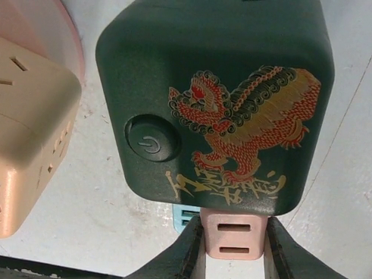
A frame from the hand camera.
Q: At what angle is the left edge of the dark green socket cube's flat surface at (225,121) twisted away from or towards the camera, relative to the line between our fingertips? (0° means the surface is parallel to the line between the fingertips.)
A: 0 degrees
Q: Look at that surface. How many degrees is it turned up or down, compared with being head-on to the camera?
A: 32 degrees down
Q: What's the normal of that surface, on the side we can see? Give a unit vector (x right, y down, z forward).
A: (-0.13, 0.57, -0.81)
